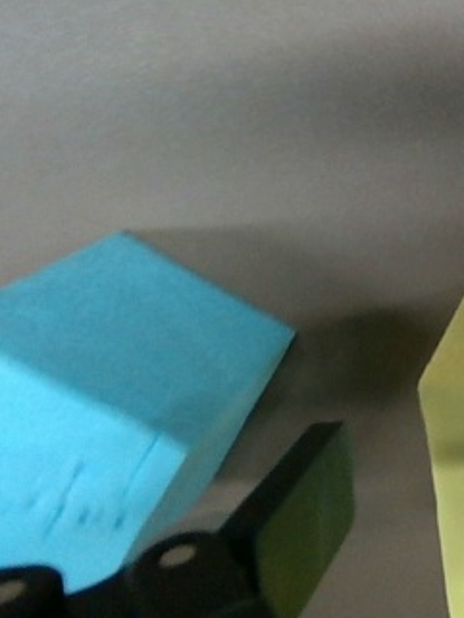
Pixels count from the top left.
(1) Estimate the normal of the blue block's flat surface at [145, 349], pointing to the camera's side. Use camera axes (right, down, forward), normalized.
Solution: (0.31, -0.75, -0.58)
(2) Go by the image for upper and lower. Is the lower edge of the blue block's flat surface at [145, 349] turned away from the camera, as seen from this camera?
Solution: nope
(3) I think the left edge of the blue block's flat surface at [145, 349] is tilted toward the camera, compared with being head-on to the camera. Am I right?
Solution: yep
